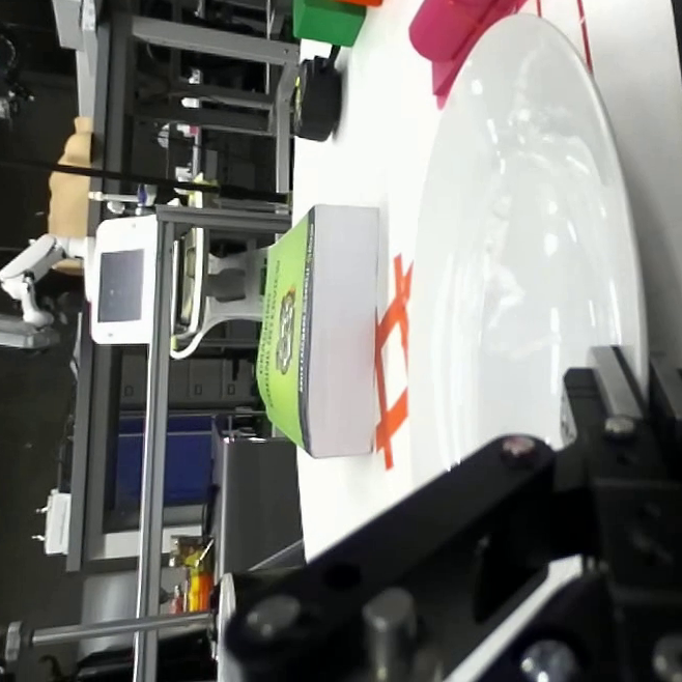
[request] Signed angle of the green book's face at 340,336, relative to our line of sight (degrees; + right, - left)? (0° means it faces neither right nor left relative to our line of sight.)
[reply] 2
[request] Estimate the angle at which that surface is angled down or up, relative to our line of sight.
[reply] 0°
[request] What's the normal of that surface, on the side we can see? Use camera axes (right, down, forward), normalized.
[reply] [0.03, 0.00, -1.00]
